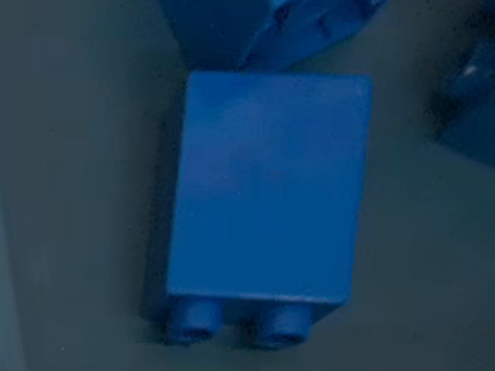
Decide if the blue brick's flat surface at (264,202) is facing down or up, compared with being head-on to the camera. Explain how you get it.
Normal (right, down, forward): x=0.33, y=-0.37, z=-0.87
Result: Up.
